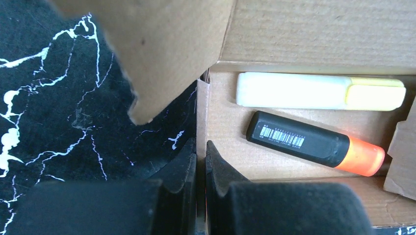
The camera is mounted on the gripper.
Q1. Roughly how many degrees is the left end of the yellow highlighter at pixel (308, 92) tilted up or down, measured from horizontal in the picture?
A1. 2 deg up.

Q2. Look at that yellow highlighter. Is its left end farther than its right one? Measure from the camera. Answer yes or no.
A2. No.

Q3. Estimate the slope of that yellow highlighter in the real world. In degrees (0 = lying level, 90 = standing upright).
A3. 12 deg.

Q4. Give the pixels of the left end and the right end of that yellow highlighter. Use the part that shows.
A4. (236, 89) and (405, 95)

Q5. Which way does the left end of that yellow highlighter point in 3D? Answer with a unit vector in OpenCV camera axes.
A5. x=-1.00, y=-0.02, z=-0.09

